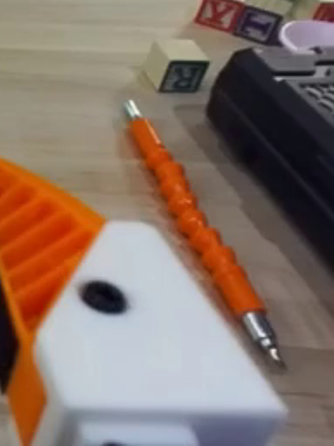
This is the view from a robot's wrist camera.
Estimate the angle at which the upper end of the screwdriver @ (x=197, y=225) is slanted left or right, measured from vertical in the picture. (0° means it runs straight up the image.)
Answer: 31° left
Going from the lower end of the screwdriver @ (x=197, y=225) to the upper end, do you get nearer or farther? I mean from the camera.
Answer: farther
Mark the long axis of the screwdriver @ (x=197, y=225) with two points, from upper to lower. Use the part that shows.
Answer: (x=124, y=102) and (x=282, y=369)
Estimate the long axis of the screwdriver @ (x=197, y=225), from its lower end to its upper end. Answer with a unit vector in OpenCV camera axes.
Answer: x=-0.33, y=-0.73, z=0.60
